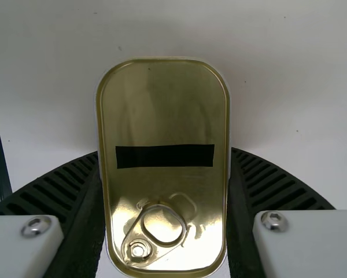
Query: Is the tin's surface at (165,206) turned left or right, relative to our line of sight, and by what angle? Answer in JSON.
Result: {"direction": "left", "degrees": 5}
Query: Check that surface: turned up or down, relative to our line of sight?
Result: Down
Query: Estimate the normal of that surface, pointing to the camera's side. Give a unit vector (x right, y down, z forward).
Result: (-0.04, 0.15, -0.99)
